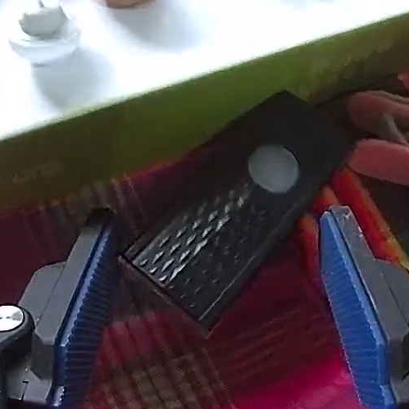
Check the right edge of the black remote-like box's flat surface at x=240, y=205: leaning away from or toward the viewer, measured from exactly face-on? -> away
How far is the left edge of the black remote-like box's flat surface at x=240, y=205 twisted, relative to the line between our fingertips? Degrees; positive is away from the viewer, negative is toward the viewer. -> -9
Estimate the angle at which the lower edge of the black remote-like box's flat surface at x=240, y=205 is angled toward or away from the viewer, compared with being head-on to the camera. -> toward by 23 degrees
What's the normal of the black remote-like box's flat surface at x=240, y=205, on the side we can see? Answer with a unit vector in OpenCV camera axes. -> x=0.14, y=-0.39, z=-0.91
